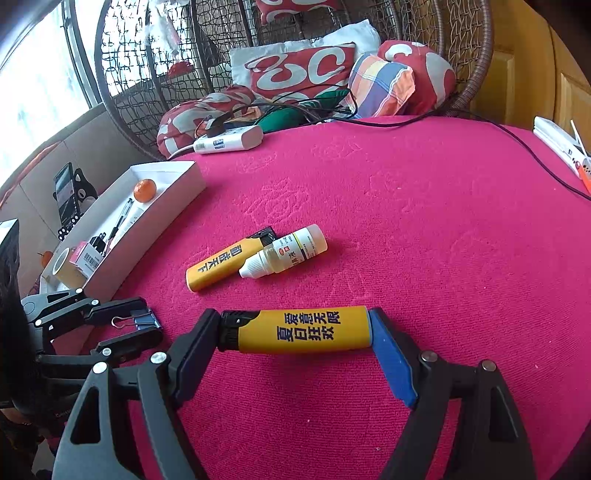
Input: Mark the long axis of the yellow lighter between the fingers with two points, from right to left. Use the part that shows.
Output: (371,327) and (218,329)
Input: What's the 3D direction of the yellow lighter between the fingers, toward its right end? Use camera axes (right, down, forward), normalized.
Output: [1.00, -0.03, -0.02]
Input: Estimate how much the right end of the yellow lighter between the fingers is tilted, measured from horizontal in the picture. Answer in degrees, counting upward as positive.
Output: 1
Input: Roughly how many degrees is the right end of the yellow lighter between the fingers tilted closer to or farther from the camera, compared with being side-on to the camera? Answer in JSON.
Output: {"direction": "closer", "degrees": 2}
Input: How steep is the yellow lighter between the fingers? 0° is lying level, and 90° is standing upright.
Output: 12°
